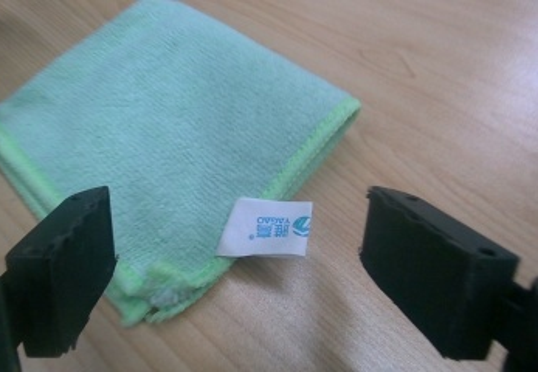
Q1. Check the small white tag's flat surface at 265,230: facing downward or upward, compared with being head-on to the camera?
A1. Up.

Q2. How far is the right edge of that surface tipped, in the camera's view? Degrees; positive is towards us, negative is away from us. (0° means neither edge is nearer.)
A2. 9

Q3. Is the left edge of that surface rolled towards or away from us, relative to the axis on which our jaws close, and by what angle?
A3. 19° away.

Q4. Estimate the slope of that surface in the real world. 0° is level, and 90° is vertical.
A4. 20°.

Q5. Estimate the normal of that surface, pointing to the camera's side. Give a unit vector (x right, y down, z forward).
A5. (-0.15, -0.27, -0.95)

